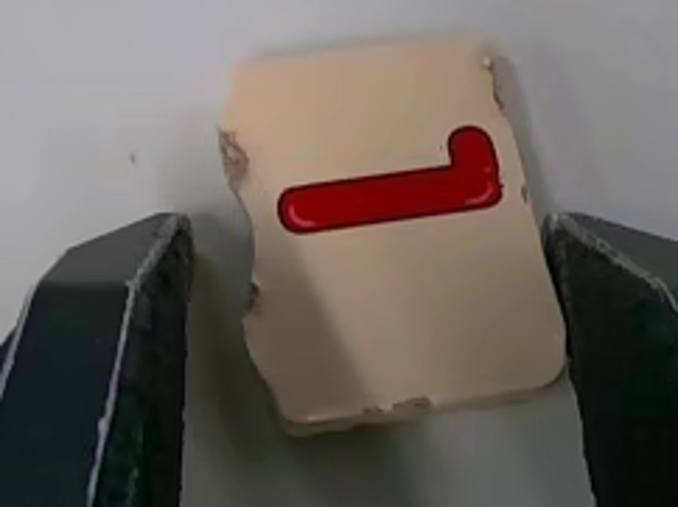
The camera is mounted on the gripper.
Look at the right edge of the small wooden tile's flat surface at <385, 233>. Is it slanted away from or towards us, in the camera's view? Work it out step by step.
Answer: Normal (right, down, forward): (0.11, -0.35, -0.93)
Result: Away.
